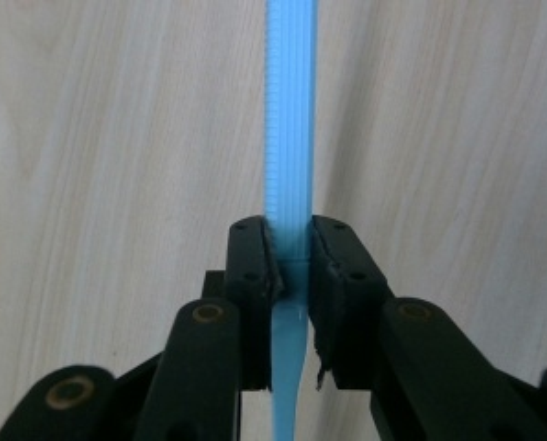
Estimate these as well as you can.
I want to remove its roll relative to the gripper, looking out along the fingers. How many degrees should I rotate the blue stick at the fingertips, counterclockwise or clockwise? turn it clockwise by 1 deg
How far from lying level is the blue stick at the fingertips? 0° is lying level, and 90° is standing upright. 7 deg
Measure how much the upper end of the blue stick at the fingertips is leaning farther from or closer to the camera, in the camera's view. closer to the camera by 14 deg
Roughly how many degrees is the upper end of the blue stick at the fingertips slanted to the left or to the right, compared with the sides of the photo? 0 deg
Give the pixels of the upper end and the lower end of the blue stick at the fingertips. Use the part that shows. column 289, row 0 and column 289, row 440
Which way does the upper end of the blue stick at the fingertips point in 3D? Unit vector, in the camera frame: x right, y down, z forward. x=-0.01, y=-0.98, z=-0.19
